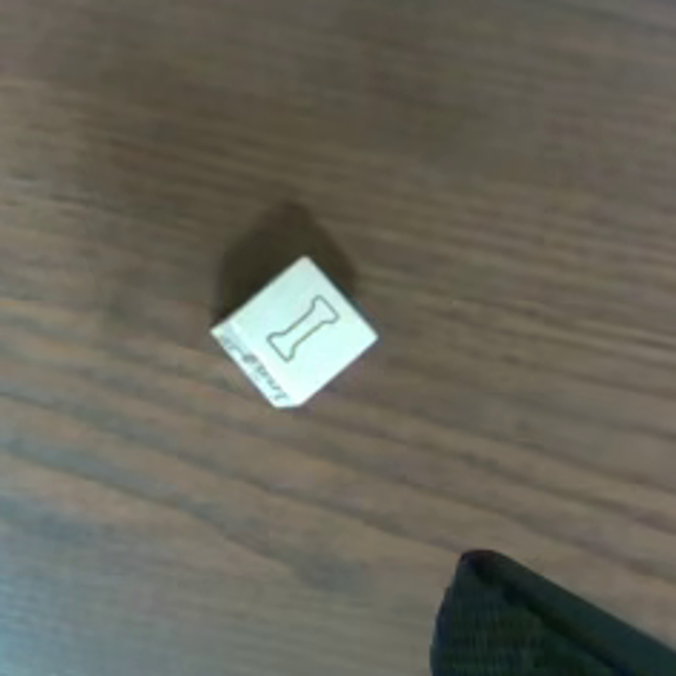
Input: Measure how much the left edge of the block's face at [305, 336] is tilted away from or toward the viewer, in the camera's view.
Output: Toward by 13°.
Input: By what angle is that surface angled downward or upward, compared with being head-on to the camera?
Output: Up by 5°.
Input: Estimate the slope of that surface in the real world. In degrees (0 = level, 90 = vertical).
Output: 2°.
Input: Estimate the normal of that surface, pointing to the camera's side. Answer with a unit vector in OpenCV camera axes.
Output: (0.26, -0.08, -0.96)
